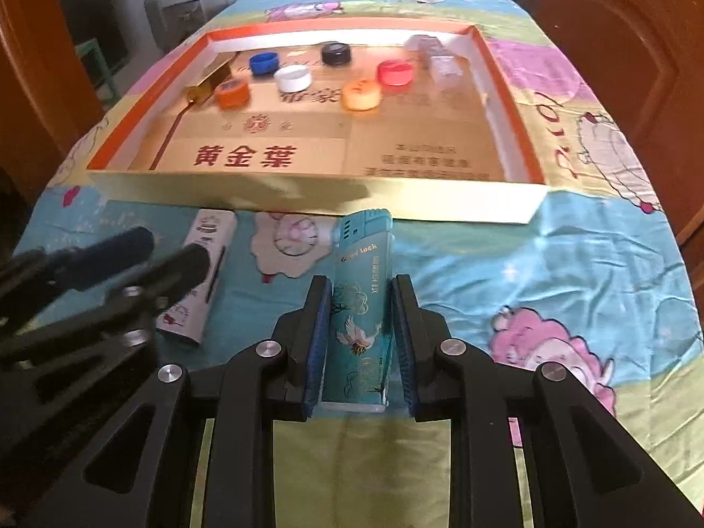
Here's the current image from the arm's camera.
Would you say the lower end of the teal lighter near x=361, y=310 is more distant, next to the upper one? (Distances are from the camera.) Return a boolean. False
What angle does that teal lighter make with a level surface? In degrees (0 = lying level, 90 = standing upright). 4 deg.
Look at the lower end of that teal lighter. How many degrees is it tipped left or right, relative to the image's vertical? 4 deg left.
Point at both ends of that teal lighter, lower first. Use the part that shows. x=354, y=410 and x=367, y=208
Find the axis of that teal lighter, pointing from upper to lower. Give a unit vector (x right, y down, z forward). [-0.07, 0.91, -0.41]
